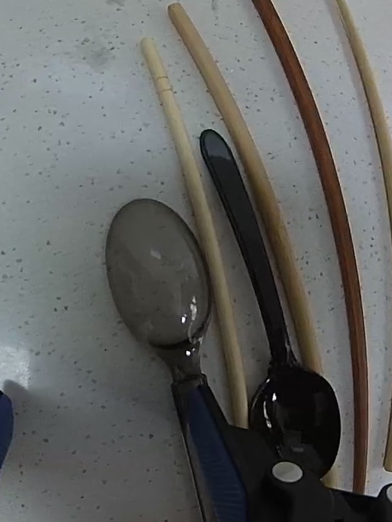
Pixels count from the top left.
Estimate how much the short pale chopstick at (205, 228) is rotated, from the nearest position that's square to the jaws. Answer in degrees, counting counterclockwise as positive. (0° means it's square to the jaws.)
13

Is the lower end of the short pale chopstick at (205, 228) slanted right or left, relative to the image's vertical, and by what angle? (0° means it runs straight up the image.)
Right by 14°.

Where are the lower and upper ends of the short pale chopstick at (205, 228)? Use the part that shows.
(243, 425) and (146, 37)

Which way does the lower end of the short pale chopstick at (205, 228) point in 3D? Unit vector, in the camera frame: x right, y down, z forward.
x=0.22, y=0.97, z=-0.05

